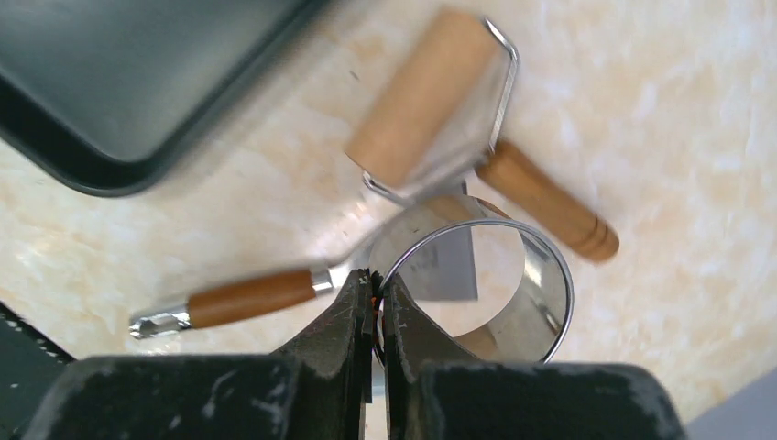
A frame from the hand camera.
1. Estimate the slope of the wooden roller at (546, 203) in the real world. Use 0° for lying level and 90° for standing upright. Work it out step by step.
Ends: left (487, 154); right (611, 256)
Axis, right to left (right, down, forward): x=-0.79, y=-0.52, z=-0.33
Up: x=0.14, y=0.30, z=-0.94
Result: 3 degrees.
